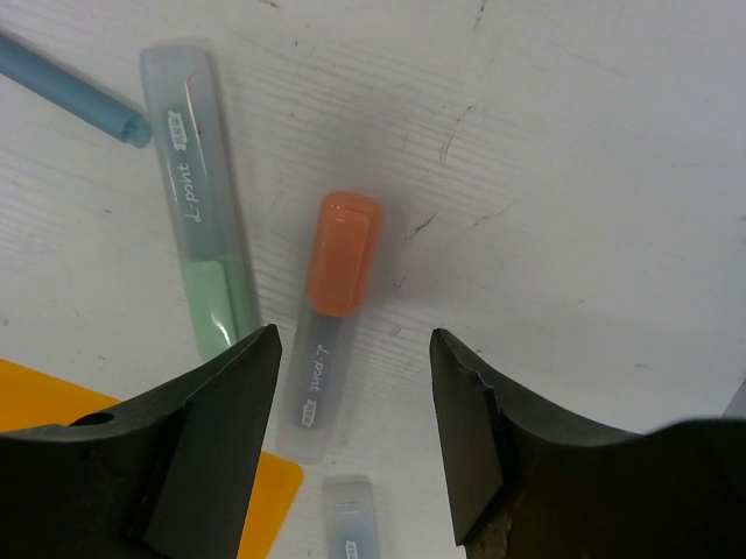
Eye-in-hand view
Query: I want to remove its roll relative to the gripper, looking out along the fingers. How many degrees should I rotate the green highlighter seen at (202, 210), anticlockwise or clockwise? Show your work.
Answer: Ends: upper (173, 45); lower (227, 355)
Axis, lower to upper (right, down, forward): (-0.08, -0.97, -0.24)
Fingers: (0.01, -0.77, 0.64)
Result: Turn it 7 degrees clockwise.
